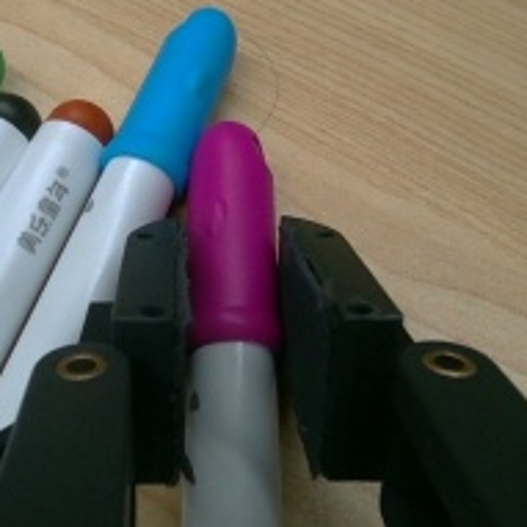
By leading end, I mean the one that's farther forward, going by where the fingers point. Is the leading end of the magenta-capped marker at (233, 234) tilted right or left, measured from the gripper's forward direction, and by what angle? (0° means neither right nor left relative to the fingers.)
0 degrees
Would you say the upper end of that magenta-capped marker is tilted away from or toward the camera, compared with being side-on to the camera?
away from the camera
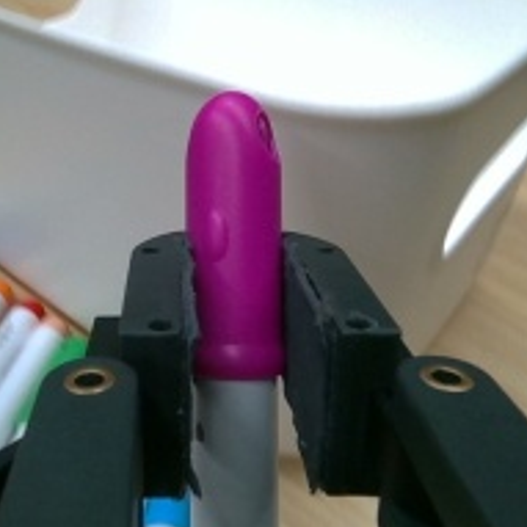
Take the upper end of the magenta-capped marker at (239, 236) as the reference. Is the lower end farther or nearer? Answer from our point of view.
nearer
